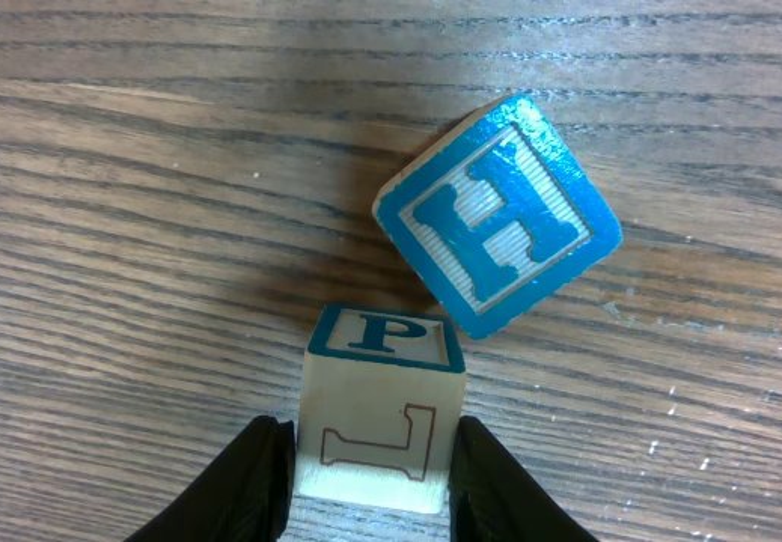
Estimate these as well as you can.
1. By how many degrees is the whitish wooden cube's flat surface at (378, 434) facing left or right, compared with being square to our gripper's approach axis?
Left by 5 deg.
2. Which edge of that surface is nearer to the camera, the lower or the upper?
The upper edge.
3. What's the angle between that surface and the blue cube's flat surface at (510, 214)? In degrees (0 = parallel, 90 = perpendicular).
5 deg.
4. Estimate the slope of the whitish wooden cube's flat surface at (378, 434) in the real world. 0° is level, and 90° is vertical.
6 deg.
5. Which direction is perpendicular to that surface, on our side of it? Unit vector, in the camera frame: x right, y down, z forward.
x=-0.01, y=0.14, z=-0.99
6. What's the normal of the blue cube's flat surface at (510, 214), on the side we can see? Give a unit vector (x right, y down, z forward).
x=-0.02, y=0.23, z=-0.97
